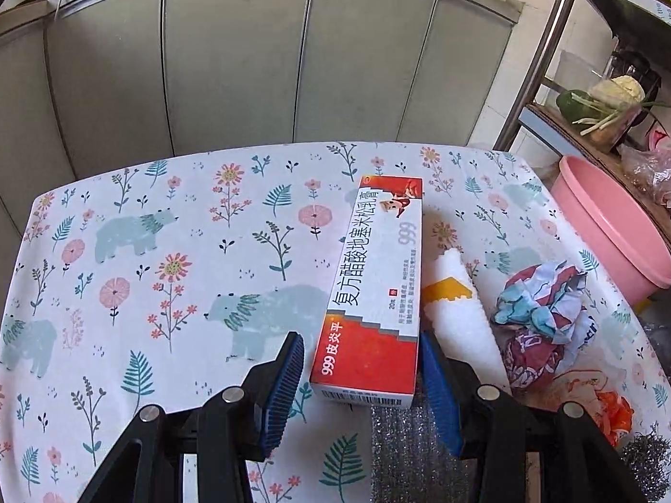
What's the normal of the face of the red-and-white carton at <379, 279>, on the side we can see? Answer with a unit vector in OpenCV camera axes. [-0.17, -0.66, -0.73]
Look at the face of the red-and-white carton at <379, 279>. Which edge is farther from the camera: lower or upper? upper
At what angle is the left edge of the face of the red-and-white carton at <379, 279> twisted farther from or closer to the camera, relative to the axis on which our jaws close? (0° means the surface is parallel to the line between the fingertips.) 7° farther
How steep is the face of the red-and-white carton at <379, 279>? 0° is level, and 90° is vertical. 17°
